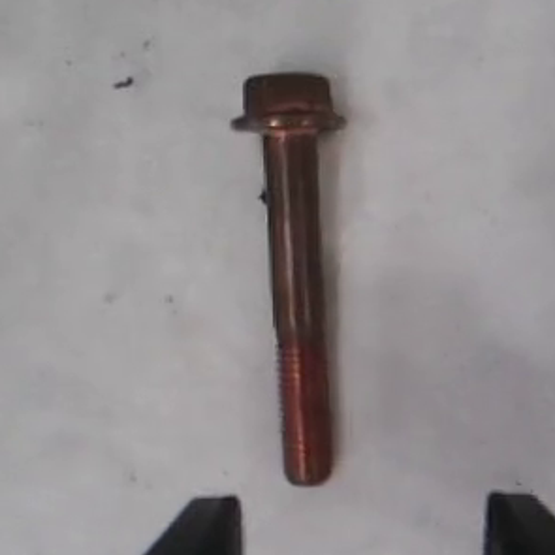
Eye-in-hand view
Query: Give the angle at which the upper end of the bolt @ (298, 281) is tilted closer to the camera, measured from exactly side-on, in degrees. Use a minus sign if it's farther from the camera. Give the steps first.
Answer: Ends: upper (285, 73); lower (310, 485)
Axis, lower to upper (right, down, forward): [-0.06, -0.99, -0.09]
Result: 6
